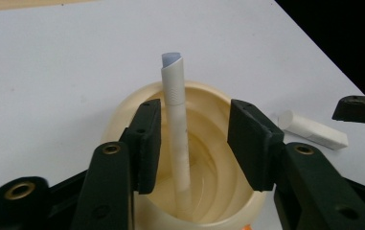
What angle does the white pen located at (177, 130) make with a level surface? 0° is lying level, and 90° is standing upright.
47°
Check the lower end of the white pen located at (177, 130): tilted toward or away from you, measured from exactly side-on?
away
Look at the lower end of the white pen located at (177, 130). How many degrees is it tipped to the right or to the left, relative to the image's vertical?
5° right
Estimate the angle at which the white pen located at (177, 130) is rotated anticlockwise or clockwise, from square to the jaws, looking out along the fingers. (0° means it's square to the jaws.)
4° anticlockwise
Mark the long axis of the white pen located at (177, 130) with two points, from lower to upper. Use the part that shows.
(184, 213) and (171, 52)
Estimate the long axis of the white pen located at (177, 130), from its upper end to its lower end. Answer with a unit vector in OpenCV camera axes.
(0.06, 0.92, 0.39)
